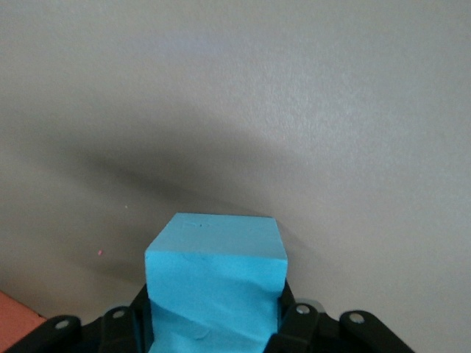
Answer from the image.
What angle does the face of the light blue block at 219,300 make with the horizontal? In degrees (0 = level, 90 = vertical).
3°
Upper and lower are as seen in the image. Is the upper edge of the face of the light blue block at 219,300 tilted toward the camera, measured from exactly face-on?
Yes
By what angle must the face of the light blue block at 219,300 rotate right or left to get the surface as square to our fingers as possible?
0°
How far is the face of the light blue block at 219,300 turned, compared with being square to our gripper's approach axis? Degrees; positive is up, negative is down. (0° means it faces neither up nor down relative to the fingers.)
-6
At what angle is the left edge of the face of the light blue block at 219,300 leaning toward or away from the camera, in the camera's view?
Away from the camera by 3°
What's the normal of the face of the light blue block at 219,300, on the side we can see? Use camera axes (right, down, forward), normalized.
[0.00, 0.21, -0.98]
